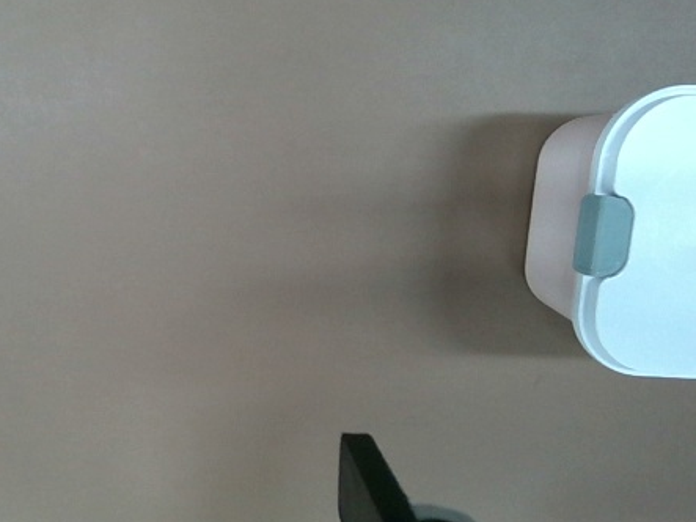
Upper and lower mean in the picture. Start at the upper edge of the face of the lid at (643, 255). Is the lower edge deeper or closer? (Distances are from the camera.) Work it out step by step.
Normal (right, down, forward): (0.24, 0.21, -0.95)
Result: Deeper.
